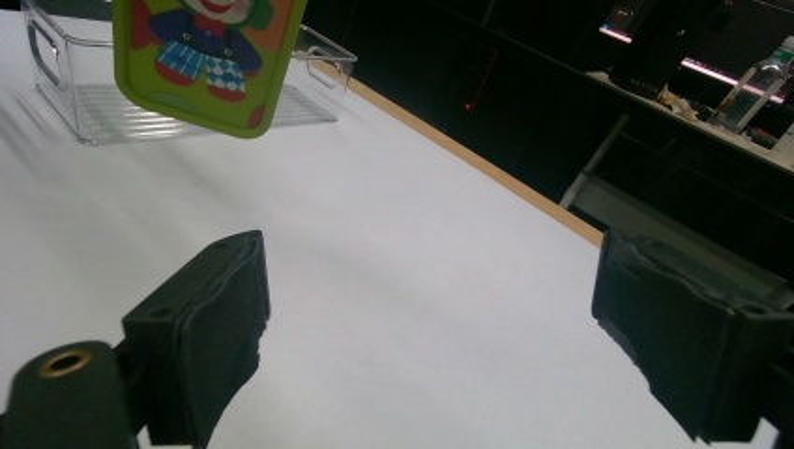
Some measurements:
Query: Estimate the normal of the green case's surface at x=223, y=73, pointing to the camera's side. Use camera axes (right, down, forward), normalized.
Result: x=0.08, y=0.69, z=-0.72
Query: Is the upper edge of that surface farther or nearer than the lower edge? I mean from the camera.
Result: nearer
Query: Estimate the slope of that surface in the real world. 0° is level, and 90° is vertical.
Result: 83°
